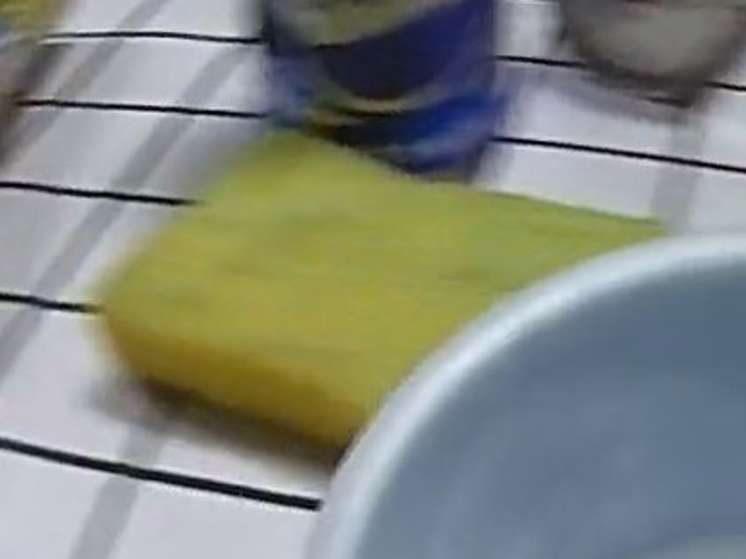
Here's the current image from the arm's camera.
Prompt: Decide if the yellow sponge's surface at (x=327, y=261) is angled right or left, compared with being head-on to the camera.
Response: left

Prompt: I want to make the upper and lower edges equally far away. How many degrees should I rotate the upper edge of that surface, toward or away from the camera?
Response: turn it toward the camera by 48°

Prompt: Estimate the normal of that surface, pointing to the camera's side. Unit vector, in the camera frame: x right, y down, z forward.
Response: (-0.16, -0.72, -0.67)

